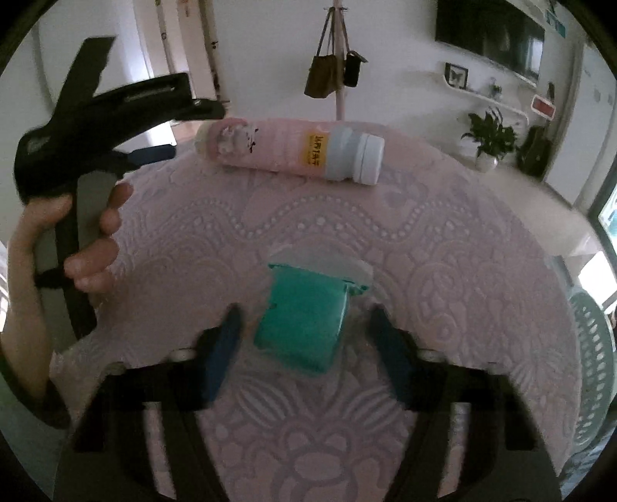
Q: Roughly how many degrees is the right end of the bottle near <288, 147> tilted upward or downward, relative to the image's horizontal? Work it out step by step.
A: Ends: right <381, 162>; left <195, 142>
Result: downward by 6 degrees
